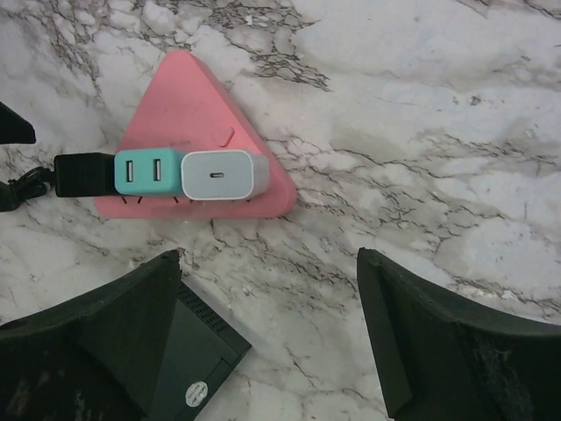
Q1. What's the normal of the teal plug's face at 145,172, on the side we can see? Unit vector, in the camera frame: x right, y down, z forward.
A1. x=-0.22, y=-0.01, z=-0.98

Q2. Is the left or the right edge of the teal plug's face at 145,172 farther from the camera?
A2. Left

